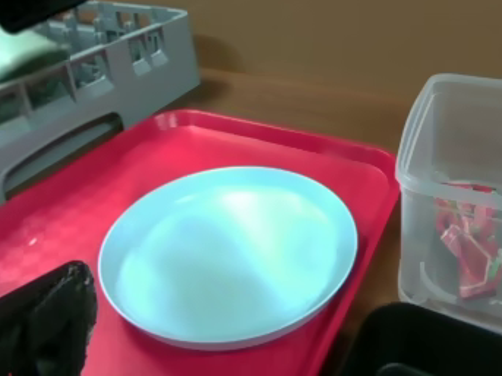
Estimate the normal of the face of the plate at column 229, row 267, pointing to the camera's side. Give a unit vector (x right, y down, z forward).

[-0.06, -0.81, -0.58]

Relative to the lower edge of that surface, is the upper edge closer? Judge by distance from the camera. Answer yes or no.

No

